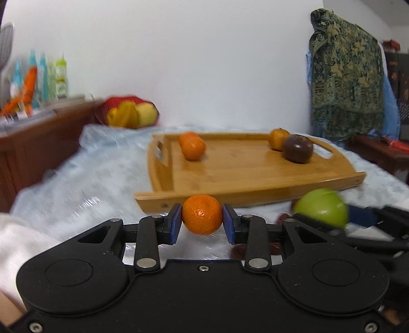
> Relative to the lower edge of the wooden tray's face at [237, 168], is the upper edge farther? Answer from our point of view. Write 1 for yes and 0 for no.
1
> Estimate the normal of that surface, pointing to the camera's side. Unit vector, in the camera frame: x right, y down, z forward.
[0.03, -0.91, -0.42]
